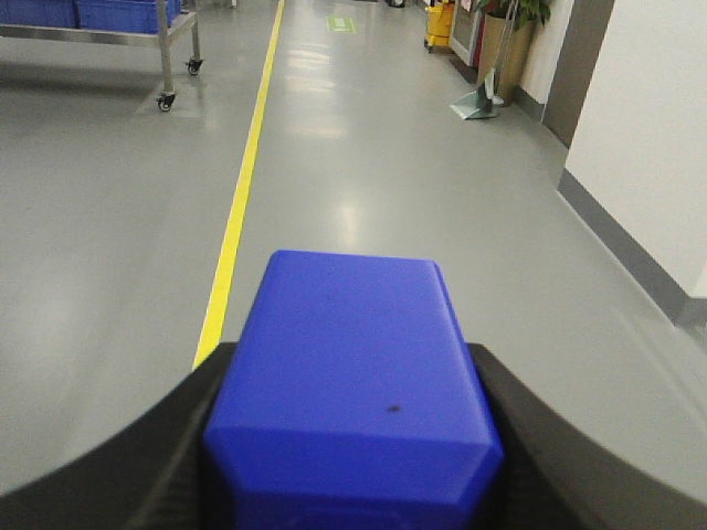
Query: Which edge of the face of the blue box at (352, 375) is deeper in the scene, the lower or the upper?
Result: The upper edge
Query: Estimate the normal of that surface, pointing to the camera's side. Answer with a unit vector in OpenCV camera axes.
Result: [0.06, -0.90, -0.43]
